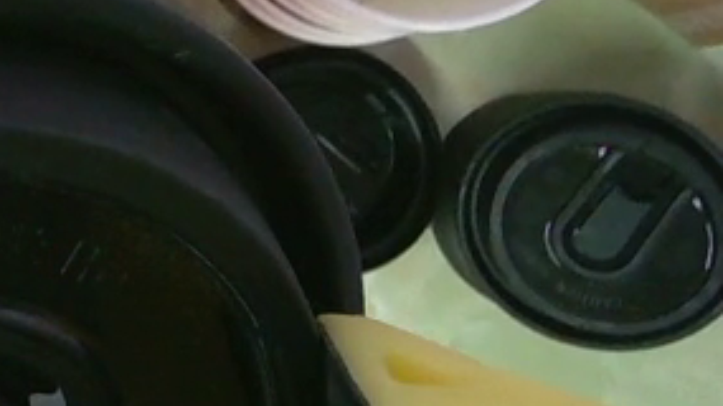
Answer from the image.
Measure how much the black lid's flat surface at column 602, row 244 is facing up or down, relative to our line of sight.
Down by 13°
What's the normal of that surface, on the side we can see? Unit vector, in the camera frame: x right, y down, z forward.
x=0.01, y=0.20, z=-0.98
